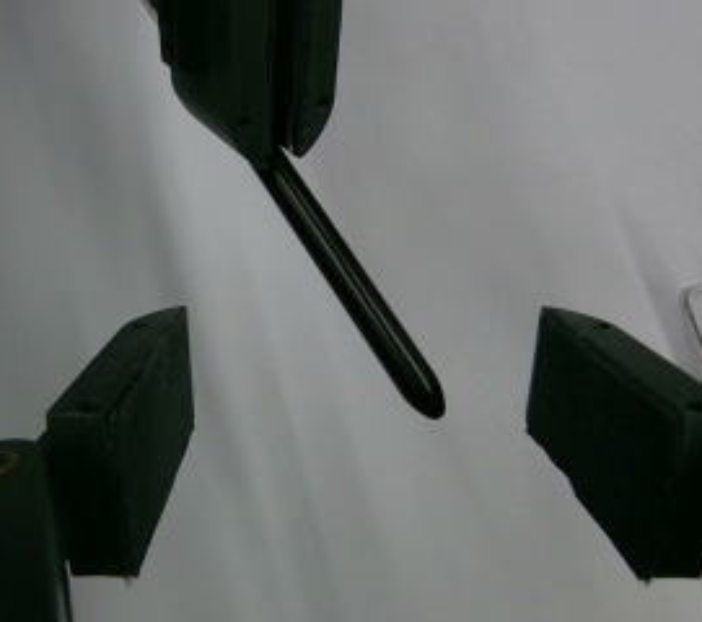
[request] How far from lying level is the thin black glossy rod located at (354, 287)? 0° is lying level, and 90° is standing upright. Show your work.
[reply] Ends: lower (440, 416); upper (268, 158)
Axis, upper to lower (right, down, forward): (0.54, 0.82, -0.21)
Up: (0.36, -0.27, -0.89)
Result: 10°
